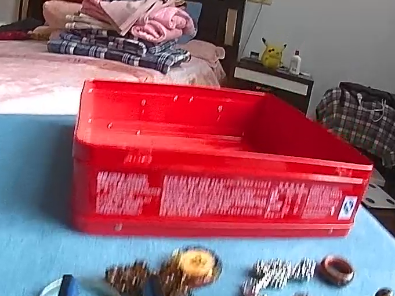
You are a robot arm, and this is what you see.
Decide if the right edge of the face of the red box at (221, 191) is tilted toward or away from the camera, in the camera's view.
away from the camera
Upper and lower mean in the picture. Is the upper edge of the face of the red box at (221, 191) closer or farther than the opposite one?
closer
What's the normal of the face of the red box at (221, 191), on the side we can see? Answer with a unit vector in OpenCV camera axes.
[0.25, 0.36, -0.90]
